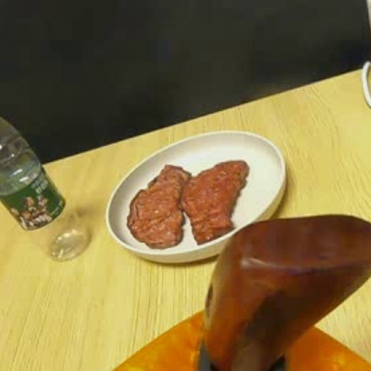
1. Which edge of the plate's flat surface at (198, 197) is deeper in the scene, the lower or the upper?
the upper edge
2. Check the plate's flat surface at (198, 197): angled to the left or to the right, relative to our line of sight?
left
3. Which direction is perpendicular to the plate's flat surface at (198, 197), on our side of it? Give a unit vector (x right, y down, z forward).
[-0.38, -0.70, -0.60]
